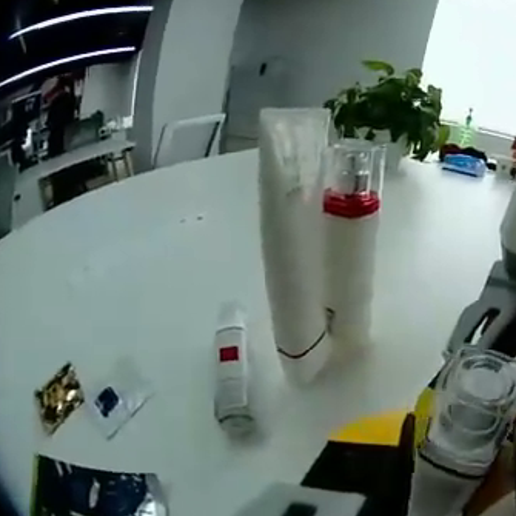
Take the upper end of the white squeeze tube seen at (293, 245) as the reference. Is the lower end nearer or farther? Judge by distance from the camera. farther
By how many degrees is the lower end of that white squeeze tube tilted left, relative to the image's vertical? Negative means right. -3
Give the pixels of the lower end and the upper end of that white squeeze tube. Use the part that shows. (312, 381) and (296, 108)
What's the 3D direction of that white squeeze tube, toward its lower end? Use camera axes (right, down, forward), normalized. [0.13, 0.90, 0.42]
